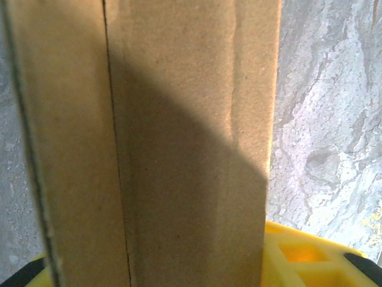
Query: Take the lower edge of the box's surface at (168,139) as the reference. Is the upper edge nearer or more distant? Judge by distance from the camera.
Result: Nearer.
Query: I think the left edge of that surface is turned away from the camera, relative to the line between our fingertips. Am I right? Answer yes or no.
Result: No.
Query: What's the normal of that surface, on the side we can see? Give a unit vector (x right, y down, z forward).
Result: (0.14, 0.24, -0.96)
